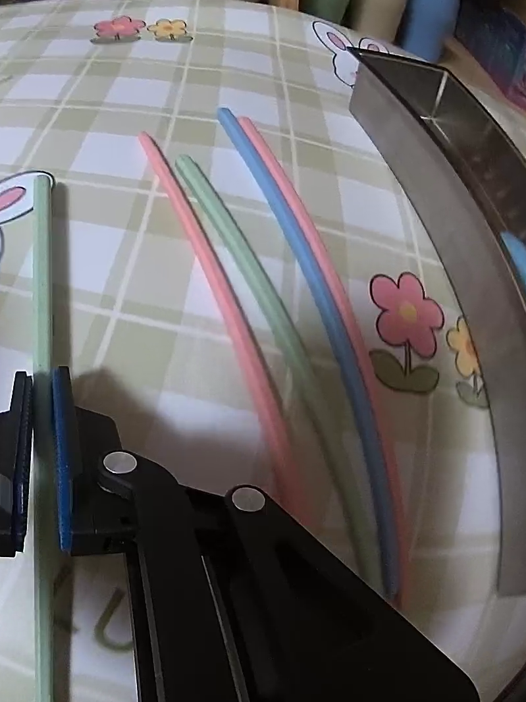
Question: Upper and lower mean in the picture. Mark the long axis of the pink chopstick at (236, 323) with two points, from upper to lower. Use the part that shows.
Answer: (141, 132) and (300, 523)

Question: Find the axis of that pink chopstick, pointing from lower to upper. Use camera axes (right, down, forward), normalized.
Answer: x=-0.38, y=-0.88, z=0.27

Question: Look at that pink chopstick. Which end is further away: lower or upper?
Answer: upper

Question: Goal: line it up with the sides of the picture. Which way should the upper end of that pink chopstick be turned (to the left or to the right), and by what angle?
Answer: turn it right by 22 deg

